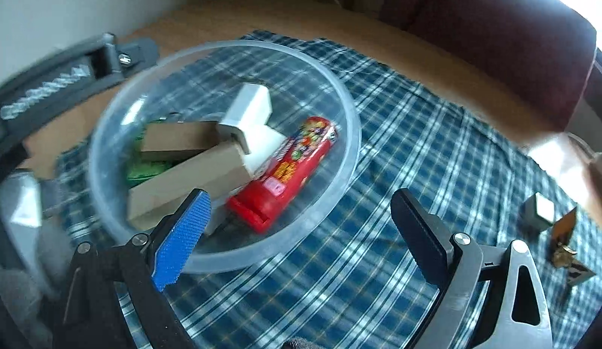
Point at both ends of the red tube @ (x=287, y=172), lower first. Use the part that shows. (x=245, y=223) and (x=328, y=120)
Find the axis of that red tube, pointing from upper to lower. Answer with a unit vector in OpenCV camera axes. [-0.55, 0.73, -0.41]
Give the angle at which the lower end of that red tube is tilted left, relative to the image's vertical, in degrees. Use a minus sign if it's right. 39
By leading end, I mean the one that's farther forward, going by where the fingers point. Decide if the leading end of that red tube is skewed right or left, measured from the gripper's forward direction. Right.
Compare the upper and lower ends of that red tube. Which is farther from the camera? Upper.
